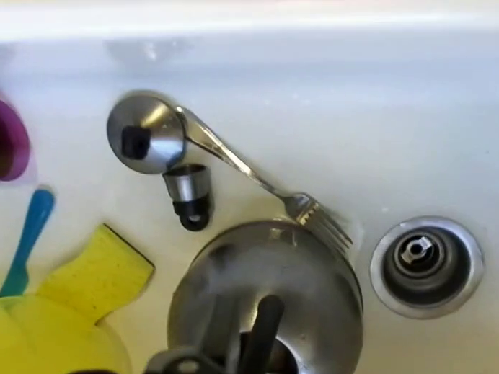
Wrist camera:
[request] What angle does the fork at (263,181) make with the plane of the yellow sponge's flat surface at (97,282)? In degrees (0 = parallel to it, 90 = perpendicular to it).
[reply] 0 degrees
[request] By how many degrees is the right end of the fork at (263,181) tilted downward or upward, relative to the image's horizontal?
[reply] 36 degrees downward
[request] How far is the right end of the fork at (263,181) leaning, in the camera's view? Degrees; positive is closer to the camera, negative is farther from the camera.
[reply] -1
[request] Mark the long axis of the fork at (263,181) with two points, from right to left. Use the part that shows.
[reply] (352,246) and (170,112)
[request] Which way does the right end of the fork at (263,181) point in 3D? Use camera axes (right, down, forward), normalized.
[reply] [0.81, 0.59, 0.00]
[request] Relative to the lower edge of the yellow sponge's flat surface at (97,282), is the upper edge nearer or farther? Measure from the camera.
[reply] nearer
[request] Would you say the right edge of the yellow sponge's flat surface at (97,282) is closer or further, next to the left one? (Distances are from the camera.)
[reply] closer
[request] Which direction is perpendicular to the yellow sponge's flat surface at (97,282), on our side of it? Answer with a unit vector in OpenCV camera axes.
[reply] [-0.15, 0.21, -0.97]
